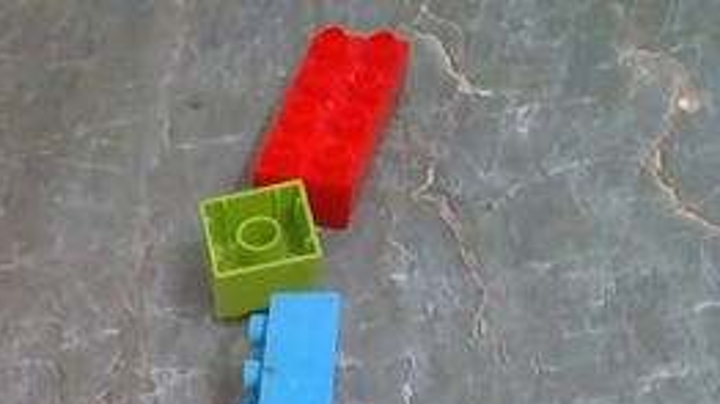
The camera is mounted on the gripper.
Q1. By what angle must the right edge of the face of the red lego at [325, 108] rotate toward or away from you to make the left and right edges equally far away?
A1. Turn it toward me by 2°.

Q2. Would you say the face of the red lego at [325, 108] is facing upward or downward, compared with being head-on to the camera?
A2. Upward.

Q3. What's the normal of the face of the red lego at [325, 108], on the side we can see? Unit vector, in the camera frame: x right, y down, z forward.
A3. x=0.06, y=-0.69, z=-0.72

